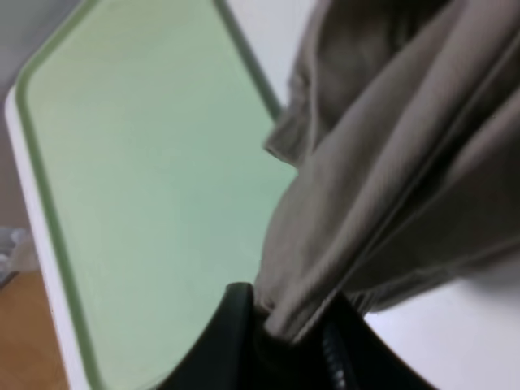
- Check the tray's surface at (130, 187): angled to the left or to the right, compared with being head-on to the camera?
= left
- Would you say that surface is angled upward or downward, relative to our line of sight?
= up
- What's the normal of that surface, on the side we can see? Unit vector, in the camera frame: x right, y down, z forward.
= [-0.54, -0.14, -0.83]
